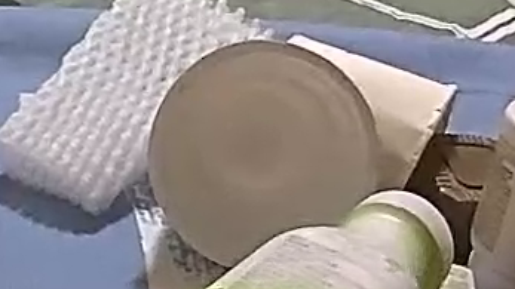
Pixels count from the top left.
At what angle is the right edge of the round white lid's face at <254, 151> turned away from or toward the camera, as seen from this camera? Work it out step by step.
Normal (right, down, forward): (0.11, 0.07, -0.99)
Result: 6 degrees away

